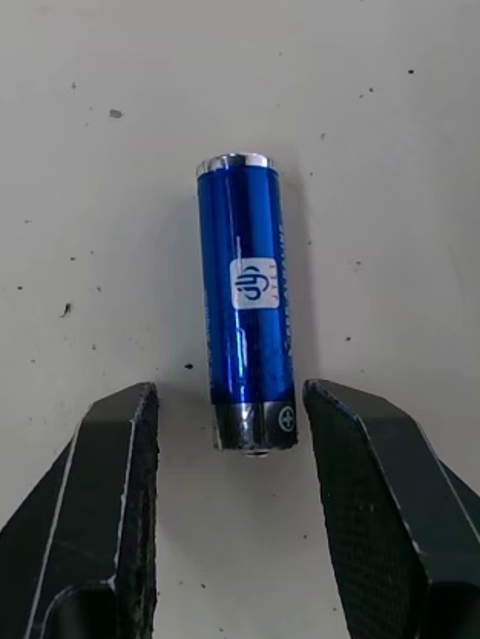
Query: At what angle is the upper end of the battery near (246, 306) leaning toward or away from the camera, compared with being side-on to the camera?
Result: away from the camera by 6 degrees
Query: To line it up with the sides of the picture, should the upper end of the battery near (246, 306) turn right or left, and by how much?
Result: turn it right by 5 degrees
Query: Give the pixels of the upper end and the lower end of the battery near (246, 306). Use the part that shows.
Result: (233, 153) and (259, 454)
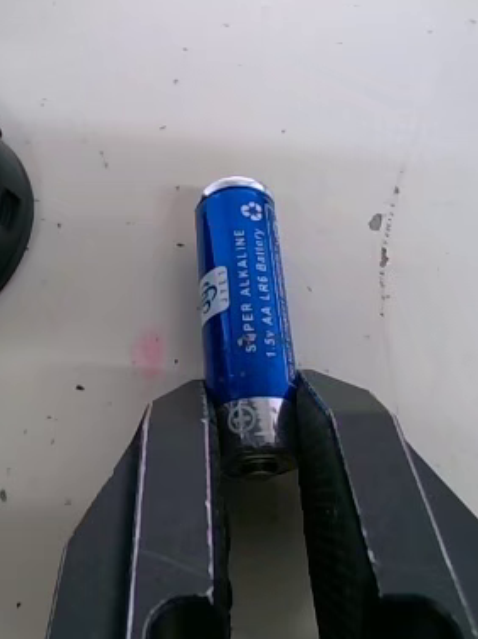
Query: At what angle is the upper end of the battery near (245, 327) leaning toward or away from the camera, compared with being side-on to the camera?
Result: away from the camera by 31 degrees
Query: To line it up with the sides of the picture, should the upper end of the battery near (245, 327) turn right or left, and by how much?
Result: turn it right by 6 degrees
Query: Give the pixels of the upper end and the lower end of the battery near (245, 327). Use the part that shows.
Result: (229, 177) and (261, 476)
